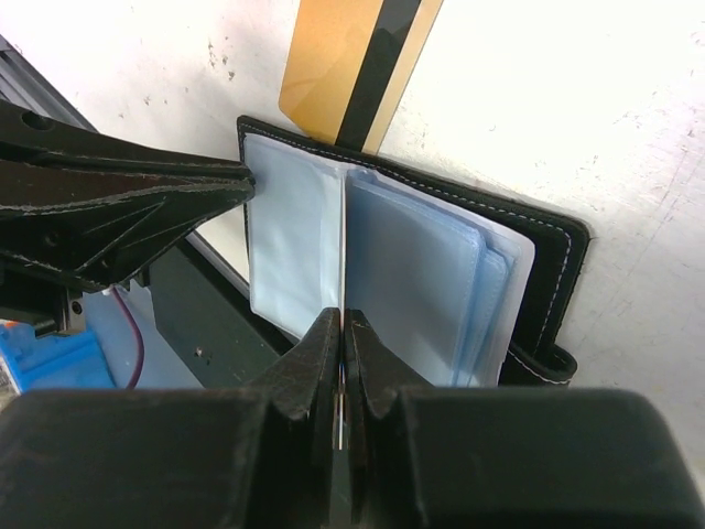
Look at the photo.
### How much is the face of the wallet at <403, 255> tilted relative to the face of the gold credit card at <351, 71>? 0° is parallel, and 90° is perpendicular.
3 degrees.

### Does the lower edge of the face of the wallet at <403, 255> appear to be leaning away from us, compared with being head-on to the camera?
Yes.

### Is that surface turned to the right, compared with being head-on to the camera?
No.

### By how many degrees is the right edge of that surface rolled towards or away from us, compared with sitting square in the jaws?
46 degrees towards.

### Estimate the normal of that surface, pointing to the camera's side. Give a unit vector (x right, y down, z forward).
[-0.72, 0.34, -0.61]

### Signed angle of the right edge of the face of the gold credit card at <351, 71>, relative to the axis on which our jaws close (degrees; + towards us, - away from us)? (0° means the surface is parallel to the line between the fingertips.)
44

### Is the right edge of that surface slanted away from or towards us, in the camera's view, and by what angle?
43 degrees towards.

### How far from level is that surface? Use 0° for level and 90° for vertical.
0 degrees.

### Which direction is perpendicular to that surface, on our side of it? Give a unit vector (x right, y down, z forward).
[-0.69, 0.36, -0.63]

